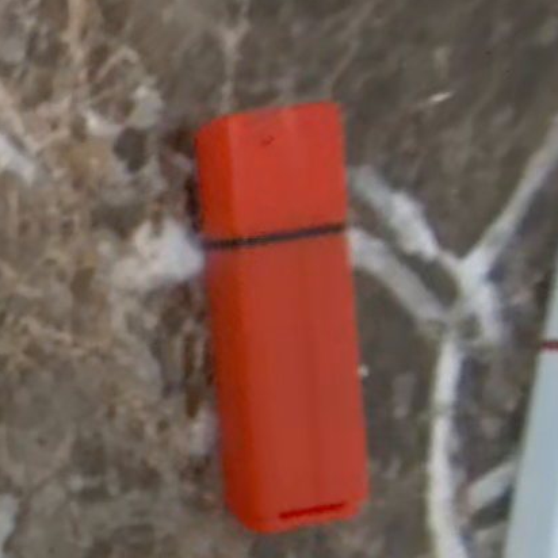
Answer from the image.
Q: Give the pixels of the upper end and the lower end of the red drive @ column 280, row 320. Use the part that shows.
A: column 257, row 108 and column 304, row 534
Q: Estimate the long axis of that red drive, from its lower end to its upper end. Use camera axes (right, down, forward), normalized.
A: (-0.12, -0.99, -0.08)
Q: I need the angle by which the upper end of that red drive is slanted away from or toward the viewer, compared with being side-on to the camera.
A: 7° toward the viewer
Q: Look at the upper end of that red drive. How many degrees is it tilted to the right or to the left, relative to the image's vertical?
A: 6° to the left
